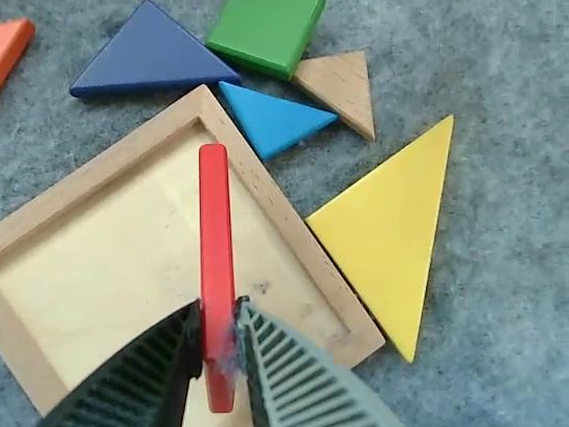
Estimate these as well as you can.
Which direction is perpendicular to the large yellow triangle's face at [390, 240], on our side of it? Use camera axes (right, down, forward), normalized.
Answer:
[0.12, -0.07, -0.99]
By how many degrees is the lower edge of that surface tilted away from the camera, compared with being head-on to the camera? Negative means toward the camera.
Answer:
-1
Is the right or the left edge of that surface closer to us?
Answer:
Left
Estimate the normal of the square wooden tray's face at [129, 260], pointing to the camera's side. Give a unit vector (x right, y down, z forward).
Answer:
[0.15, -0.08, -0.98]
